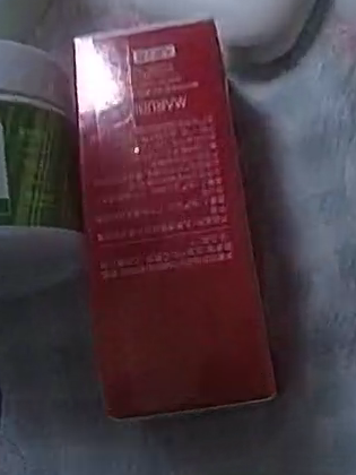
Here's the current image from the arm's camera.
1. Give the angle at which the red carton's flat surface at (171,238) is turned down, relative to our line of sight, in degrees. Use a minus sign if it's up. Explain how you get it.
Normal (right, down, forward): [-0.12, -0.17, -0.98]
Result: -10
